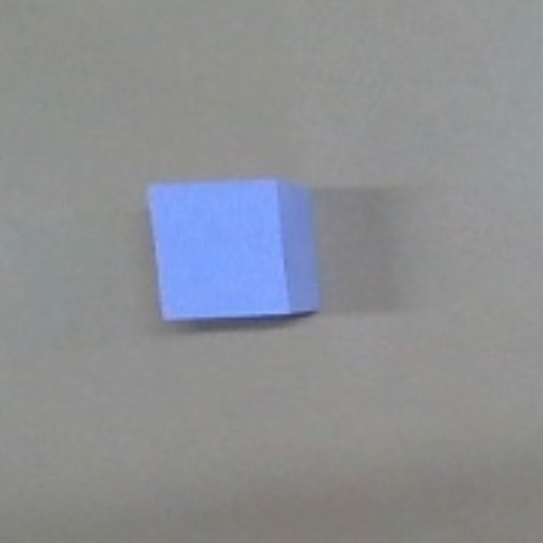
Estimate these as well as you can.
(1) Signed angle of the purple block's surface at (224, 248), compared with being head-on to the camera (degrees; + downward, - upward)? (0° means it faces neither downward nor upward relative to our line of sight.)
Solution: 2
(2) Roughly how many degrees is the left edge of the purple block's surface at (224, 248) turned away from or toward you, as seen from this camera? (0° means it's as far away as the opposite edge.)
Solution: 18° away.
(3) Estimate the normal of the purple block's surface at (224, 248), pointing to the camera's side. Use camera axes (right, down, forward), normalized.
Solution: x=-0.28, y=0.04, z=-0.96
